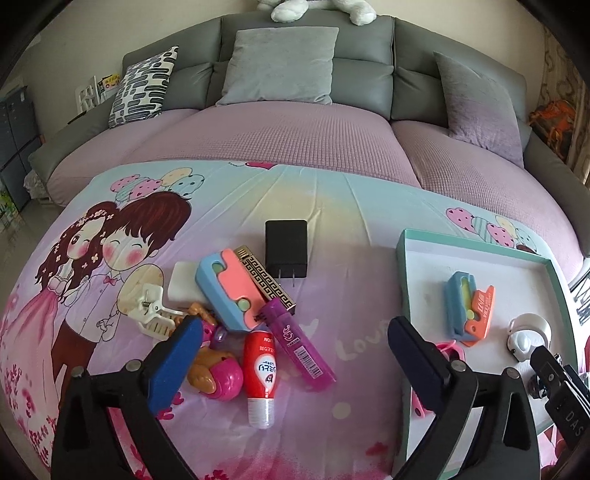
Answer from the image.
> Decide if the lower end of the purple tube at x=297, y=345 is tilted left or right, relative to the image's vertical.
Right
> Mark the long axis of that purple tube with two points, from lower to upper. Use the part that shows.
x=327, y=387 and x=267, y=302
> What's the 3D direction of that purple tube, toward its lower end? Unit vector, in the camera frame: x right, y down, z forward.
x=0.56, y=0.75, z=-0.35
